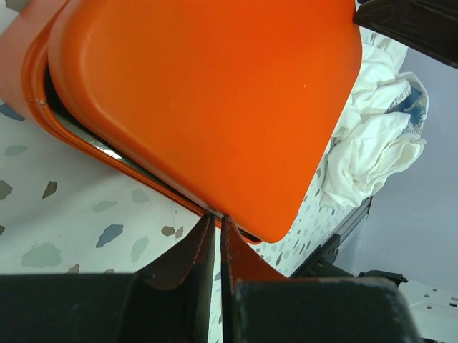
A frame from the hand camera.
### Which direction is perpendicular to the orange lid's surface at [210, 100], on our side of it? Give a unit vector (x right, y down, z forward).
(0.71, 0.19, -0.68)

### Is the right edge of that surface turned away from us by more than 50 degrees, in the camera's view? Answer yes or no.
no

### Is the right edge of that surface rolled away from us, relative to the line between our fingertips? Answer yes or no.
yes

